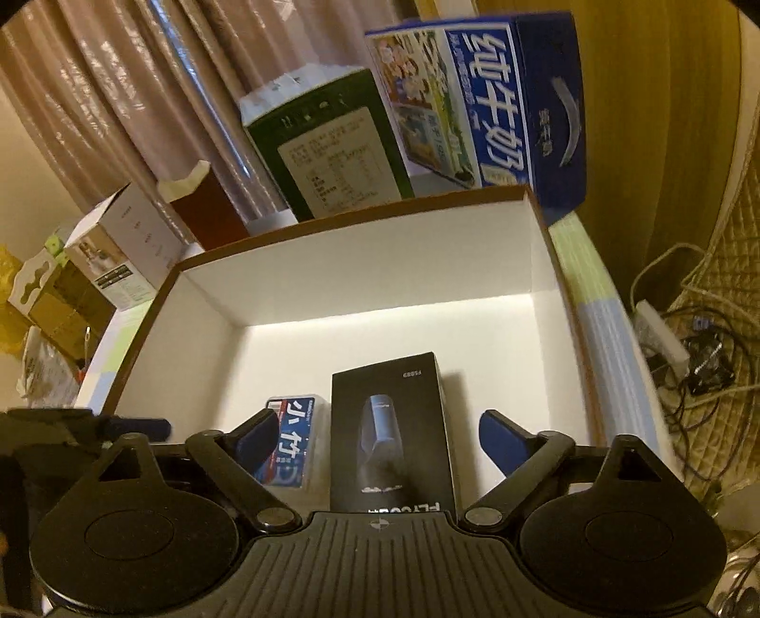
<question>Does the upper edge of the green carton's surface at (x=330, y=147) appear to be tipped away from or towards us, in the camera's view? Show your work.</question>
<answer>Normal (right, down, forward): (0.35, 0.63, -0.70)
Result: Towards</answer>
